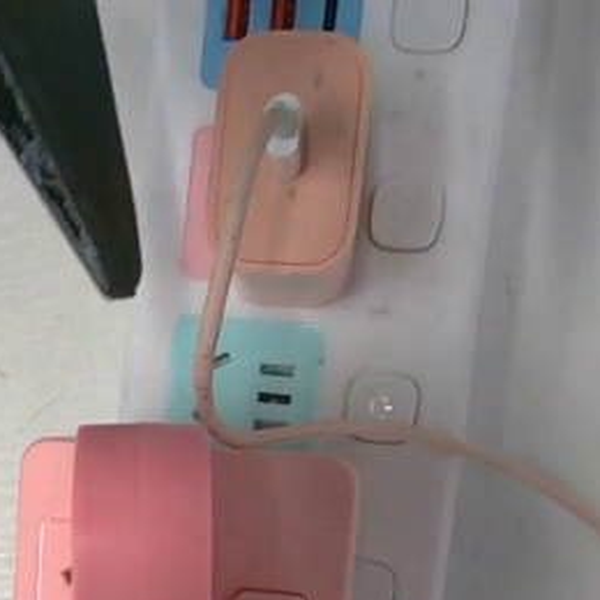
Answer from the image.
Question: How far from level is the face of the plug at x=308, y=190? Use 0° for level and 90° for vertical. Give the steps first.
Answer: Normal (right, down, forward): x=0.02, y=-0.20, z=-0.98
Up: x=-0.04, y=-0.16, z=-0.99
Result: 4°

